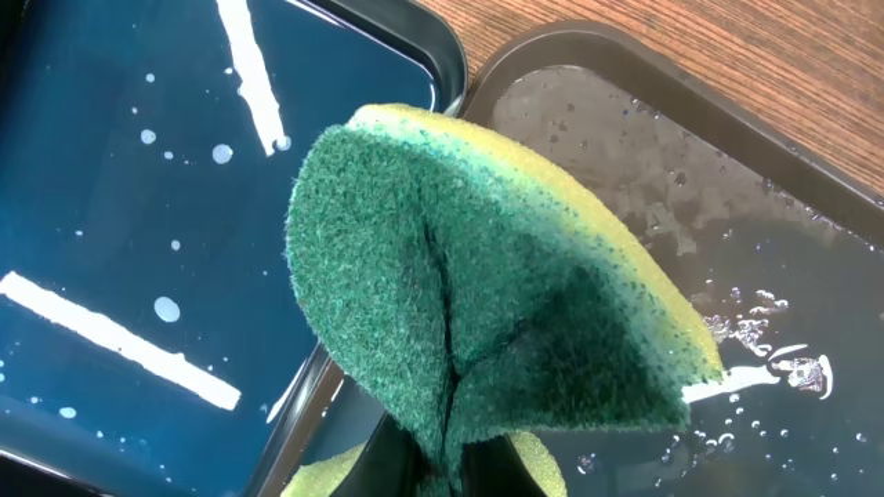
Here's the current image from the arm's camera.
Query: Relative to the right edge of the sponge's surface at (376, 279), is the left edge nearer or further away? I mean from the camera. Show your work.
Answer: Normal (right, down, forward): [-0.21, 0.03, -0.98]
Result: Further away.
